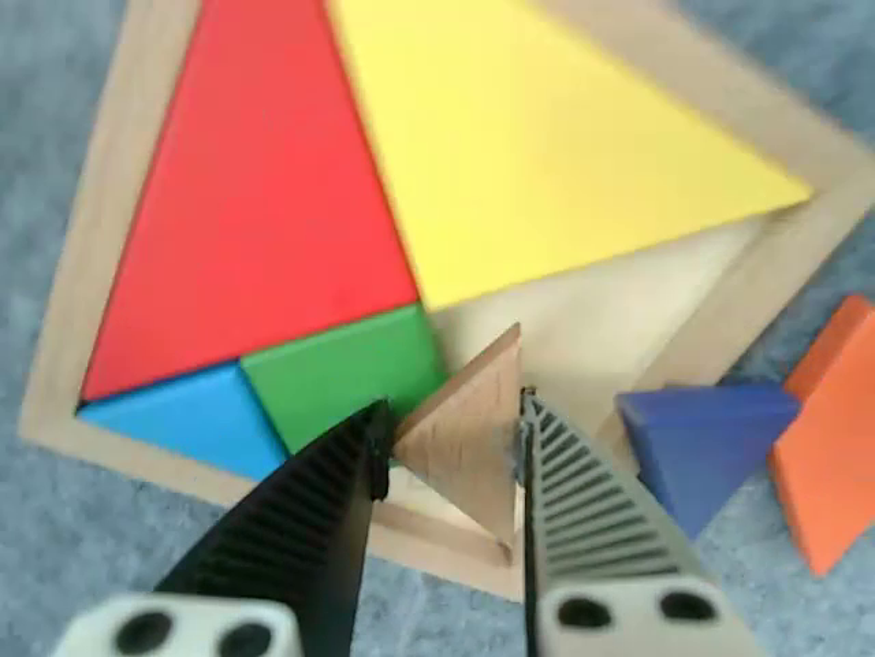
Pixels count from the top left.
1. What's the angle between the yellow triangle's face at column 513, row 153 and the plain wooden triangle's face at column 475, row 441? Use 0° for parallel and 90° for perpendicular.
5°
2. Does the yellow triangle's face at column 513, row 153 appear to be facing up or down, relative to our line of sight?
down
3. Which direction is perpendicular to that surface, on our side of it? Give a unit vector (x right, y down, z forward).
(0.04, 0.47, -0.88)
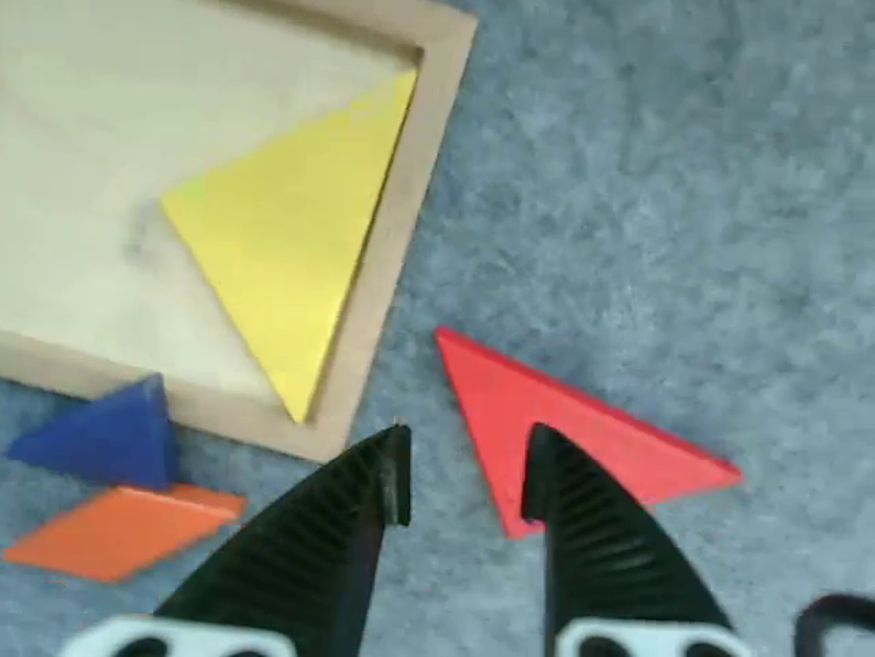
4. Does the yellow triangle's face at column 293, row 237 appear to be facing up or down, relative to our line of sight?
down
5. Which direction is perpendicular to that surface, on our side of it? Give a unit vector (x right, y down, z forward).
(-0.03, 0.32, -0.95)
